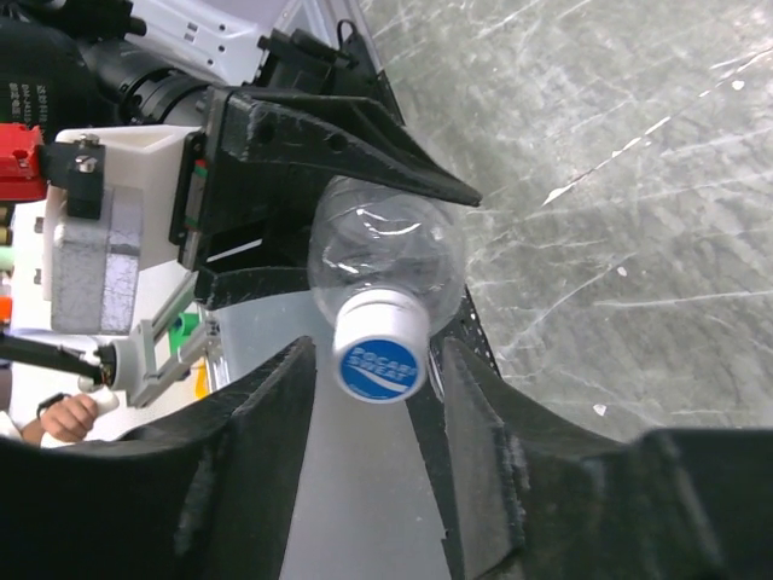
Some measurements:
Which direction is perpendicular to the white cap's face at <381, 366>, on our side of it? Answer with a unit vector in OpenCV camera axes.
(-0.07, 0.44, -0.90)
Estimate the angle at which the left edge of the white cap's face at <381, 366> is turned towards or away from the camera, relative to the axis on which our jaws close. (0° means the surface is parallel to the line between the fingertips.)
away from the camera by 3 degrees
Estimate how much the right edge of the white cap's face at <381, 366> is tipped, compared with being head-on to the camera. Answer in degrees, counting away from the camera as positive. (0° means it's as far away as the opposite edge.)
-6
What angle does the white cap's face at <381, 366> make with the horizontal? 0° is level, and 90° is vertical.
50 degrees
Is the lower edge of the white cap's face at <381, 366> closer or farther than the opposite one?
farther
